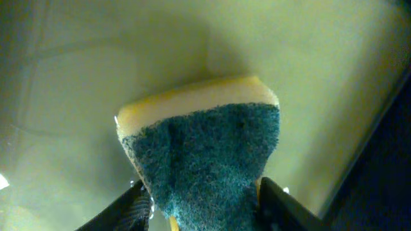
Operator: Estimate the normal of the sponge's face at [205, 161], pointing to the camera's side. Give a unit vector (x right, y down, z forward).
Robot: [0.13, 0.31, -0.94]
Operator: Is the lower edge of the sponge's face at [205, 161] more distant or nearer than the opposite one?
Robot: More distant.
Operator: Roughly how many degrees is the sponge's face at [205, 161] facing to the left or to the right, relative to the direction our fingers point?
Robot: 8 deg to the right.
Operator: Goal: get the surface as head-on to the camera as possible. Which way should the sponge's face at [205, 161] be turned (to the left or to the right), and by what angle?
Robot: Turn it 9 deg to the left.
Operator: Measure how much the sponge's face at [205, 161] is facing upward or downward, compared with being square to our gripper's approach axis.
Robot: 8 deg upward.
